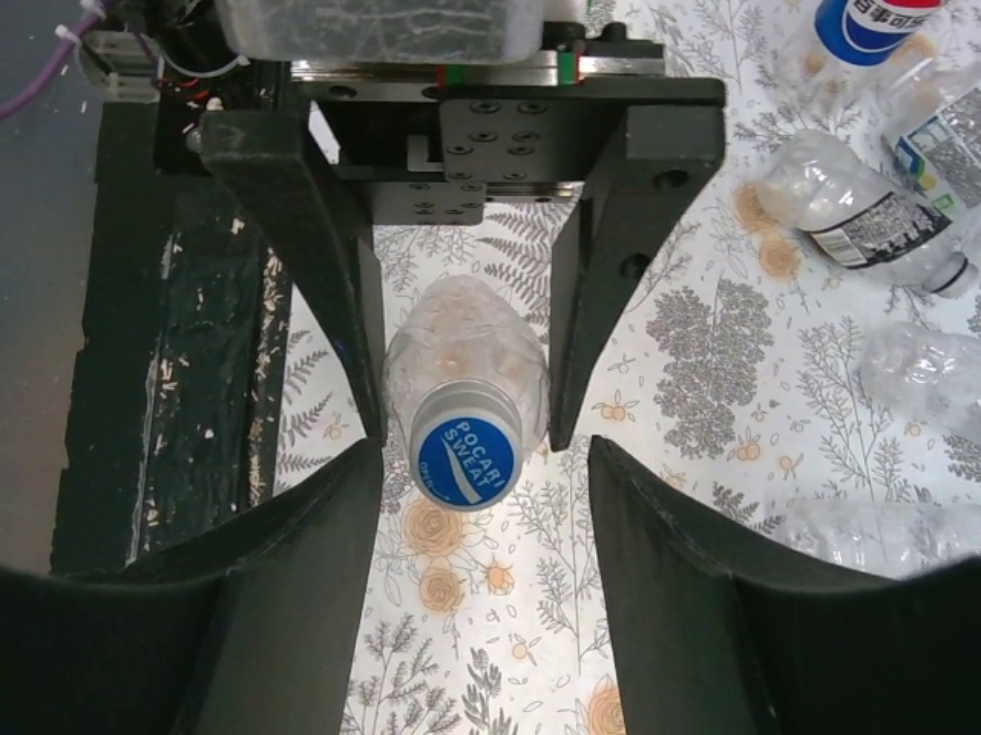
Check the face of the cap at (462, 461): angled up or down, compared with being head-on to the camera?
down
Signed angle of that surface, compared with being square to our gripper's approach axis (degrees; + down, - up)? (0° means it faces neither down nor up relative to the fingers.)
-36
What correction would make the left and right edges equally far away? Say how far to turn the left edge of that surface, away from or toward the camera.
0 deg
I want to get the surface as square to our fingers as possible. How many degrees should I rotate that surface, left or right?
turn it left by 4 deg
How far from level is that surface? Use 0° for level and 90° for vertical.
23 deg
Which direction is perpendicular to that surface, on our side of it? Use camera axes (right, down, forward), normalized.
x=0.04, y=0.23, z=-0.97
